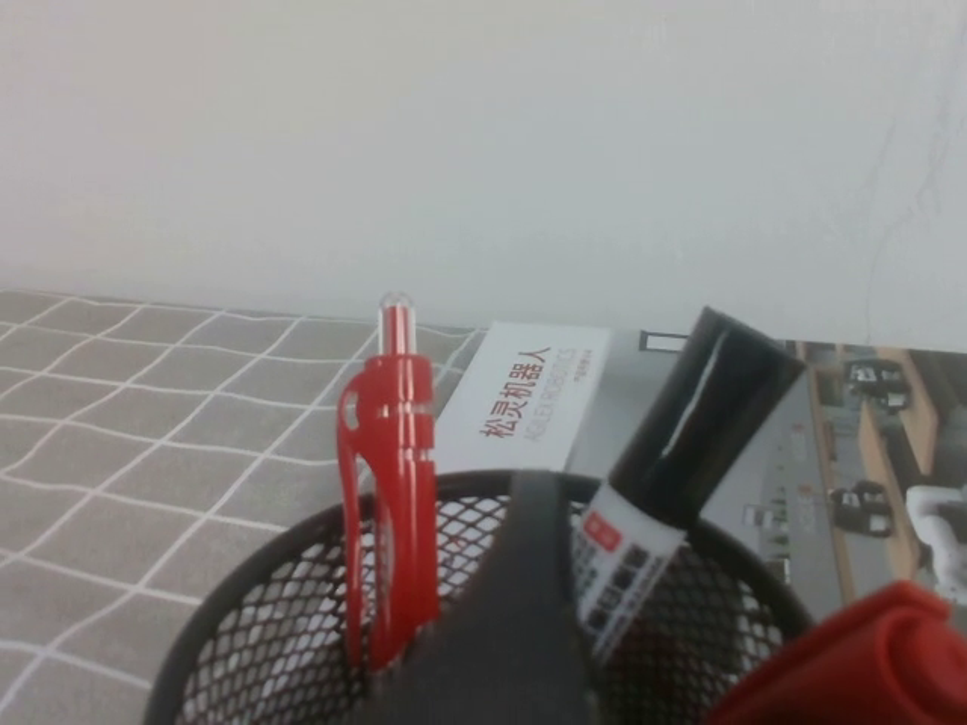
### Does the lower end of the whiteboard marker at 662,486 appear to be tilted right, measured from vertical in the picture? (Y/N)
N

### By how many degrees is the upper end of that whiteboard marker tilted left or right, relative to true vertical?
Right by 35 deg

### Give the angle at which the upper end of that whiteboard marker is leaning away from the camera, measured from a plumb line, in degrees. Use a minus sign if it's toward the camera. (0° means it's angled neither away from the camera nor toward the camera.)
22

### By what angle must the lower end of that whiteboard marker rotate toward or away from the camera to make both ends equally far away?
Turn it toward the camera by 13 deg

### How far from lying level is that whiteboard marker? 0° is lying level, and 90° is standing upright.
51 deg

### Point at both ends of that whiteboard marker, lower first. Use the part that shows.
569,642 and 756,331

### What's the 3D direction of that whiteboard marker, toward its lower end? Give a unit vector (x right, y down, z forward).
(-0.46, 0.87, 0.19)

